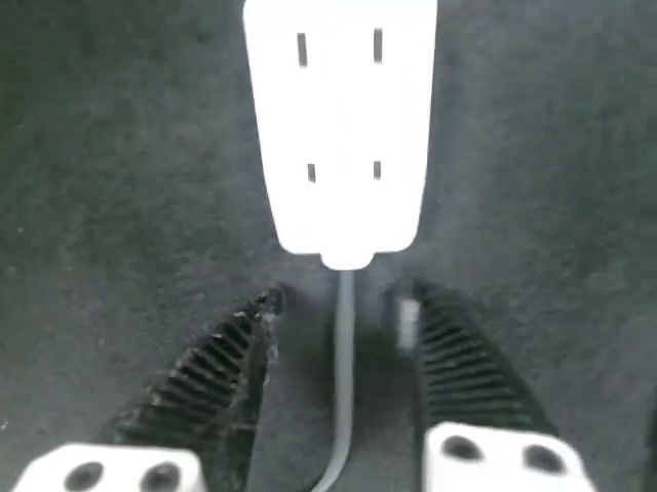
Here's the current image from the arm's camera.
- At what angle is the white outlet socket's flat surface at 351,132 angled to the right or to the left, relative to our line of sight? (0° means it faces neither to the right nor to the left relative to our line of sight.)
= right by 5°
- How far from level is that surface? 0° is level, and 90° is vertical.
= 3°
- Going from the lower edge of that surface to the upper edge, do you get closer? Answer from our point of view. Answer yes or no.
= yes
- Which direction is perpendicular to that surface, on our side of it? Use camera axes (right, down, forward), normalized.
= (0.04, 0.50, -0.87)
